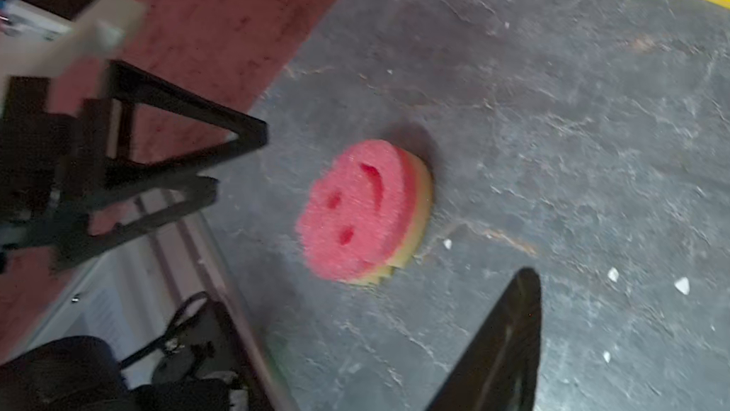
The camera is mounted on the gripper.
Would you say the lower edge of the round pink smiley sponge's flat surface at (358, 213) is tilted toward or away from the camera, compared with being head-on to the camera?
toward

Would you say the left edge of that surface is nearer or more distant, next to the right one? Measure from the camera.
more distant

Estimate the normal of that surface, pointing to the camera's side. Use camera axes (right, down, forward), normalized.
[-0.71, -0.21, -0.67]

